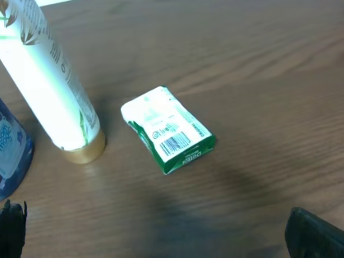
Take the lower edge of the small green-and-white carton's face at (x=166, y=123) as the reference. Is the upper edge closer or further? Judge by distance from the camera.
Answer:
further
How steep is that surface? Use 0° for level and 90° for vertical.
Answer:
3 degrees
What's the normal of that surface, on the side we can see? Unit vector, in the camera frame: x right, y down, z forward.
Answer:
[-0.12, -0.61, -0.78]
